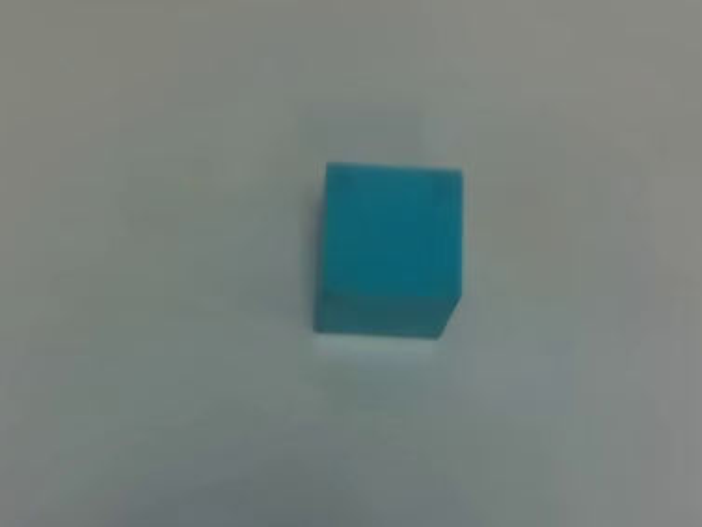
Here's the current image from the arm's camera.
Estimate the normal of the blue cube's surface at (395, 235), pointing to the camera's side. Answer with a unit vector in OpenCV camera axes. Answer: x=0.07, y=-0.41, z=-0.91
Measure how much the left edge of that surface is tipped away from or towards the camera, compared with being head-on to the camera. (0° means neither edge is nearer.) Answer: 7° towards the camera.
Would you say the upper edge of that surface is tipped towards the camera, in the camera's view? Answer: No.
